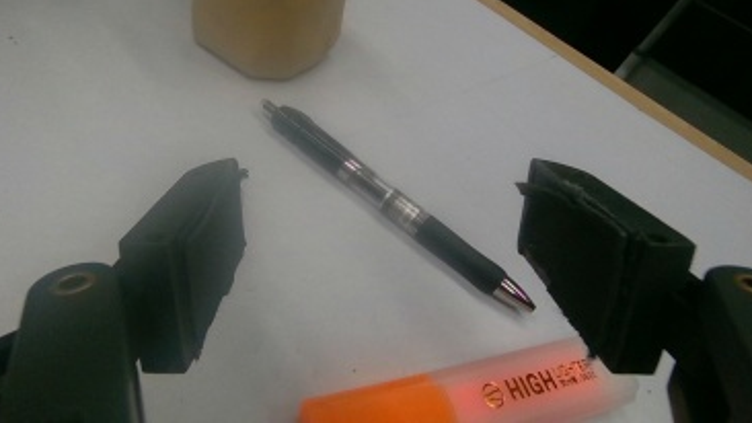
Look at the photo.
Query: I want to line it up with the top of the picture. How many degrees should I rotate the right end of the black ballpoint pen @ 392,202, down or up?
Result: turn it 38 degrees up
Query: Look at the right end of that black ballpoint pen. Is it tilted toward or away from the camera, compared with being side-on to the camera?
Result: toward
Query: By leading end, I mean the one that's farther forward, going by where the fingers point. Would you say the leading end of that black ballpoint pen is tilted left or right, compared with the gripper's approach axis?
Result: left
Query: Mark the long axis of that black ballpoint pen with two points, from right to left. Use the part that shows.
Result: 530,312 and 264,101
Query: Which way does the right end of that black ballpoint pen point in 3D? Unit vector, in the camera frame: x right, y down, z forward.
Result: x=0.76, y=0.61, z=-0.22
